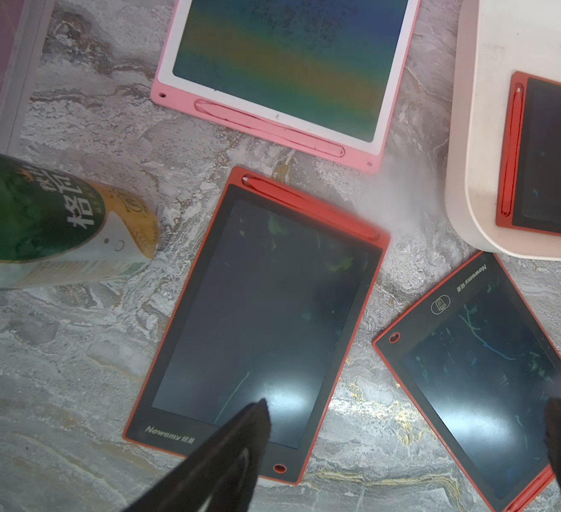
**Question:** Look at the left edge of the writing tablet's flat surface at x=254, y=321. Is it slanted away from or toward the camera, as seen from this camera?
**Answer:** Away from the camera

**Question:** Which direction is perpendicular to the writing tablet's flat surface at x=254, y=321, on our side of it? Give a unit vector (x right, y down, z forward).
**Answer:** (-0.23, 0.02, -0.97)

